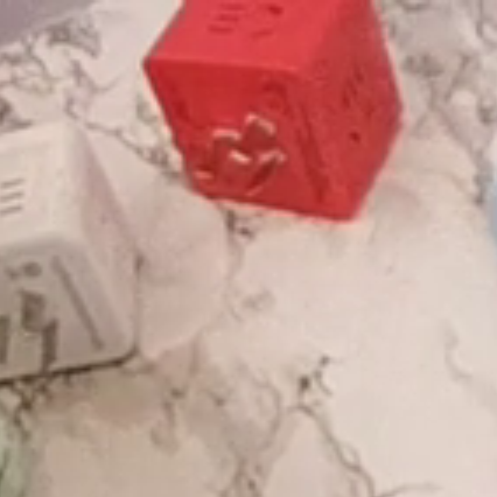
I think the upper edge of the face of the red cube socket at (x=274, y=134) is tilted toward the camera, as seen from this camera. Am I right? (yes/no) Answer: Yes.
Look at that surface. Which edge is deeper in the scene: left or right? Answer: Left.
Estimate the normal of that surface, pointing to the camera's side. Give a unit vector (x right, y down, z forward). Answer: [-0.42, 0.66, -0.62]
